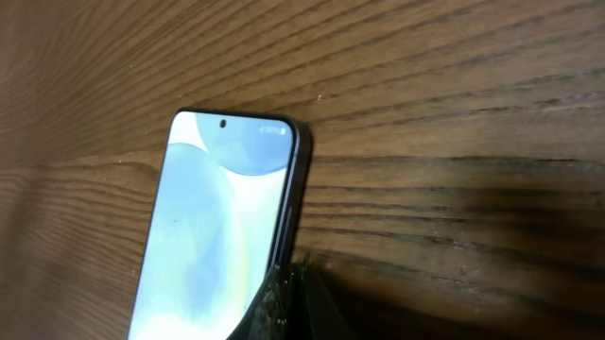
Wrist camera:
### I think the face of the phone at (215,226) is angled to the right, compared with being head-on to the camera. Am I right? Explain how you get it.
Normal (right, down, forward): x=-0.55, y=-0.11, z=-0.83
Result: No.

